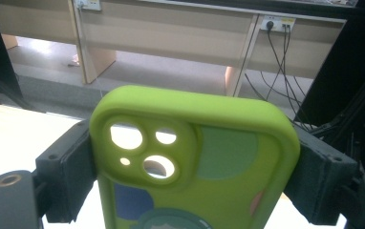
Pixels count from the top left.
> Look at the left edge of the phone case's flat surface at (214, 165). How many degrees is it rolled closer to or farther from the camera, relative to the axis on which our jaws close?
farther by 8 degrees
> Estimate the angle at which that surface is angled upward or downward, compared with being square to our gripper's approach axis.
down by 6 degrees
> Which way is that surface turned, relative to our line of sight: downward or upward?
down
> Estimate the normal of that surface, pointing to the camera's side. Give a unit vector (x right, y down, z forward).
[-0.04, 0.40, -0.92]
